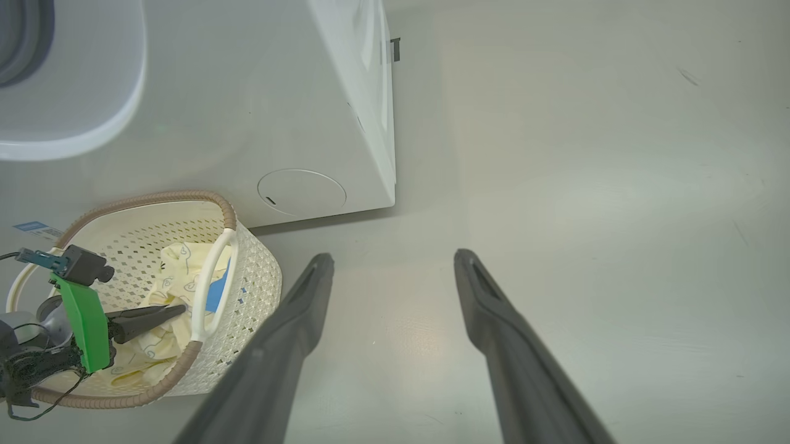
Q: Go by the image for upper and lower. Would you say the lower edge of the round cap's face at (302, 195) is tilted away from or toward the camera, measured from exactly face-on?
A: Away
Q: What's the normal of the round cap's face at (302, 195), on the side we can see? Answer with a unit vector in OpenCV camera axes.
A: x=0.03, y=0.88, z=-0.47
